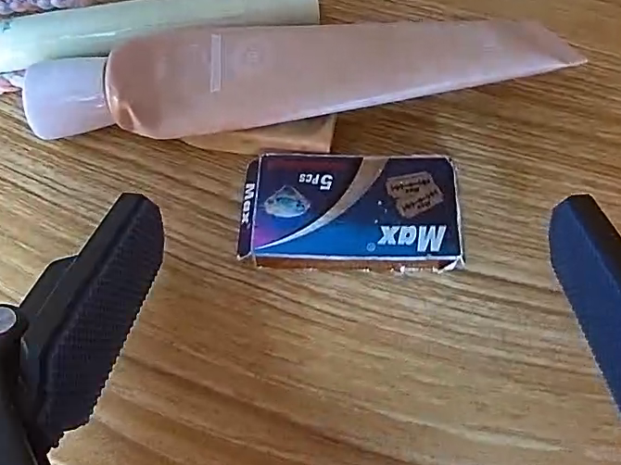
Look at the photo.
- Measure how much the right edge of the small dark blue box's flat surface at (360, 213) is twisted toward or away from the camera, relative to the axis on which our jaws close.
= 0°
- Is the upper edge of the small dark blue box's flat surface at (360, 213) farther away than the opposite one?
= Yes
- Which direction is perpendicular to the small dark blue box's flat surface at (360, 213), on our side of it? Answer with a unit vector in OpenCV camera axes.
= x=-0.06, y=-0.35, z=-0.93
